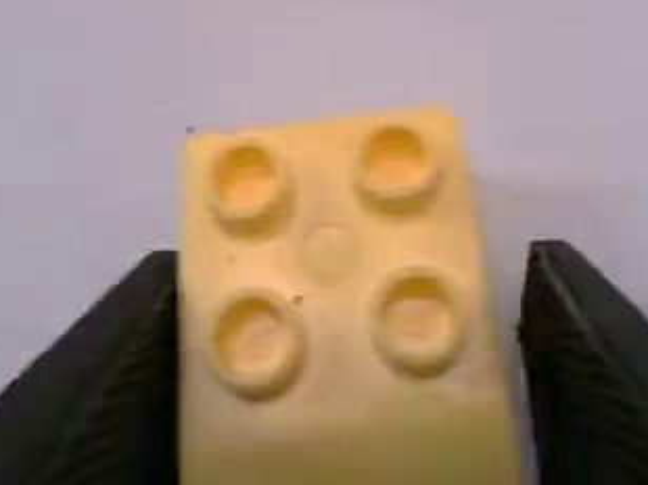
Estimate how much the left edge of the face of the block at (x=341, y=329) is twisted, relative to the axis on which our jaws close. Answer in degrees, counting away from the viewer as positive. -1
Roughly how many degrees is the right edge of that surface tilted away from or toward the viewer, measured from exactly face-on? toward by 1 deg
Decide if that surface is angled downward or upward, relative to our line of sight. up
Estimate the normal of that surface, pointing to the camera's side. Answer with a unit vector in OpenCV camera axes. (-0.03, -0.24, -0.97)
